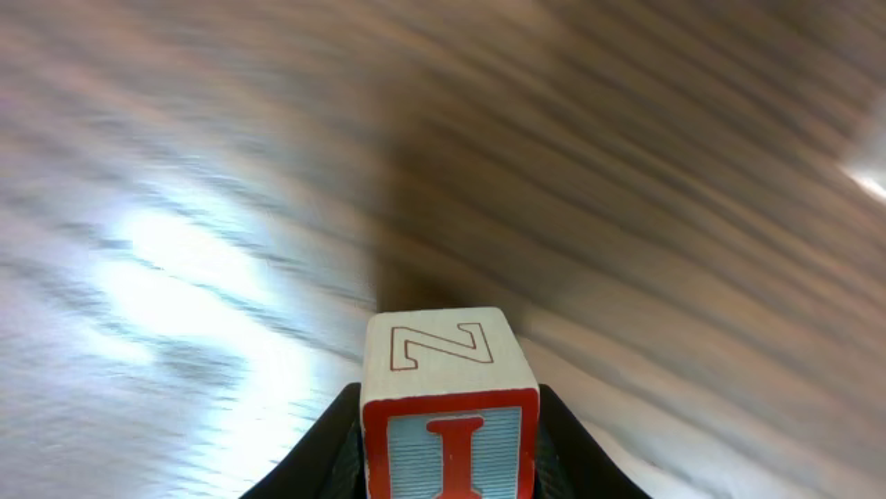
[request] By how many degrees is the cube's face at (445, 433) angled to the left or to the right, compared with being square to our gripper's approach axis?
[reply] 7 degrees right
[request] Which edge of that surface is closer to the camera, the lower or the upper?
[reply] upper
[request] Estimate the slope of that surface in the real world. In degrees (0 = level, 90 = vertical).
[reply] 1 degree
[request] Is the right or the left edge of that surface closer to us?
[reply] left
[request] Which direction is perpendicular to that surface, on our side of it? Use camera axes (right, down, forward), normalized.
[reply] (0.11, 0.30, -0.95)
